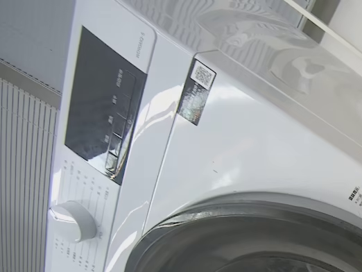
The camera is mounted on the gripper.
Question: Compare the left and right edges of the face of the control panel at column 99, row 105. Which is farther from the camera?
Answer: Left

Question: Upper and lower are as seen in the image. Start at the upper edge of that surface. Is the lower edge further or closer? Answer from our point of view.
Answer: Further

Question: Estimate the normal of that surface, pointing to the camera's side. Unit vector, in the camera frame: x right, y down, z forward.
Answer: (-0.62, 0.21, -0.76)

